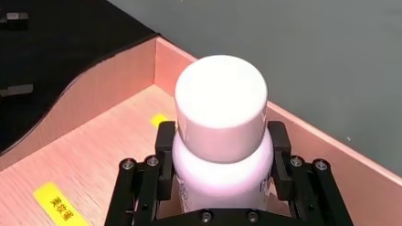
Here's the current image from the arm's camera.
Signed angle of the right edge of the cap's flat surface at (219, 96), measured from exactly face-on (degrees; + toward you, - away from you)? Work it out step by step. Normal (right, down, forward): [-0.07, -0.63, -0.78]
Result: 3
